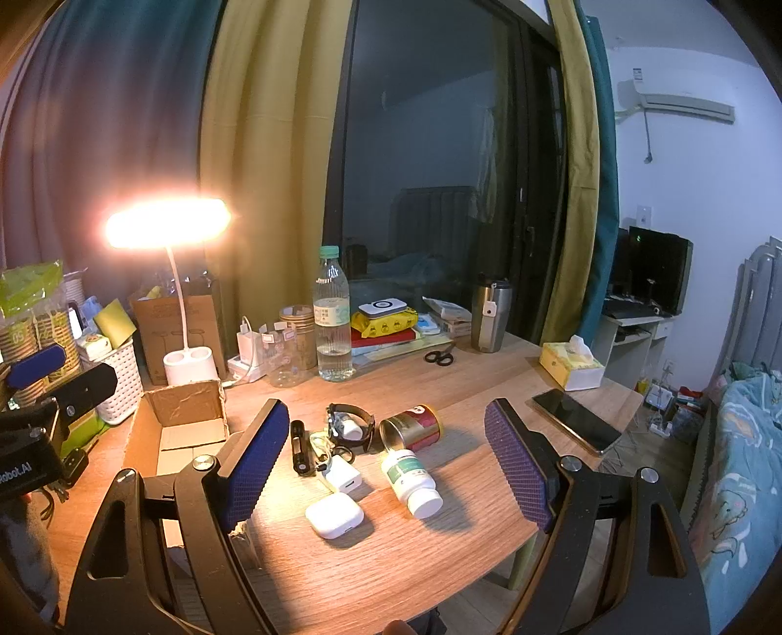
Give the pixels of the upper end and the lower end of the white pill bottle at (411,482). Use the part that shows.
(390,449) and (432,515)
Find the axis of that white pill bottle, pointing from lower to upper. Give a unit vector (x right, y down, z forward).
x=-0.42, y=-0.42, z=0.80
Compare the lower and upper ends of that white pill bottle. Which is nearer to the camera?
Lower.
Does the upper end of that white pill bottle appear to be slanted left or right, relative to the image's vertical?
Left.
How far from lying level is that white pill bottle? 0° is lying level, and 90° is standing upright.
7°.
